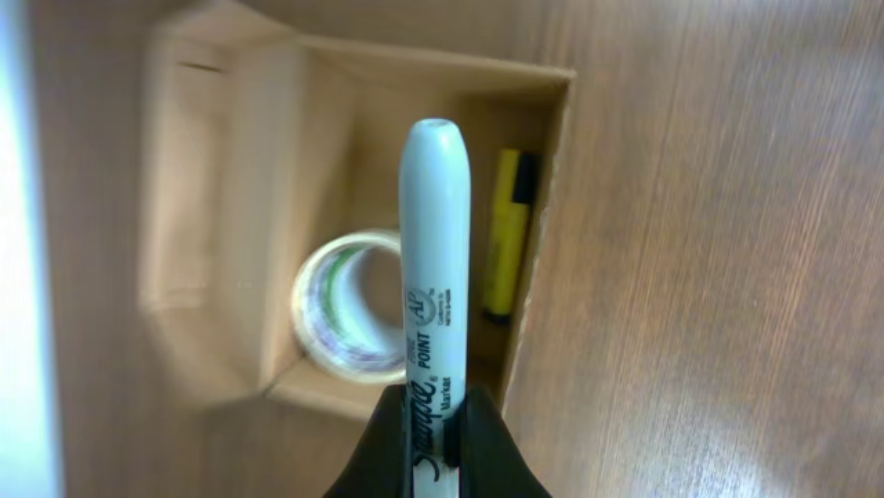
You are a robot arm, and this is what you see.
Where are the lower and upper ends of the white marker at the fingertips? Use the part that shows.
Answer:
(432, 497) and (436, 119)
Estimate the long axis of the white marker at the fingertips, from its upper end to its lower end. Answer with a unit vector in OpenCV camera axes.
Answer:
(-0.01, 0.97, 0.26)
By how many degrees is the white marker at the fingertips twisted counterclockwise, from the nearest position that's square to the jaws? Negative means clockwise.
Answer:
0
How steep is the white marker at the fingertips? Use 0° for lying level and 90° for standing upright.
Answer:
4 deg
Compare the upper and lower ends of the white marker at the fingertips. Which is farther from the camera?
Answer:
the lower end
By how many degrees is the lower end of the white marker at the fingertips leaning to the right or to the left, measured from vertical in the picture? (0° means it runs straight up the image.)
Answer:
1 deg to the left
